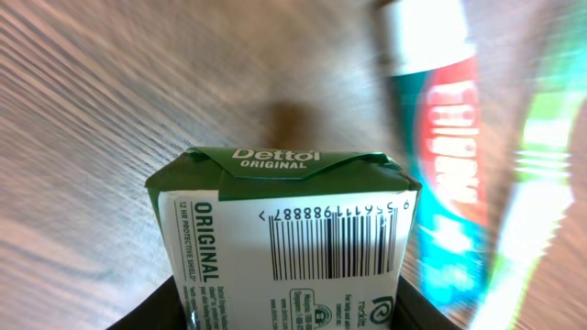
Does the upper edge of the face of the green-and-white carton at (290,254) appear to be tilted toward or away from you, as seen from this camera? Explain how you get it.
Normal (right, down, forward): x=0.02, y=0.37, z=-0.93
Result: toward me
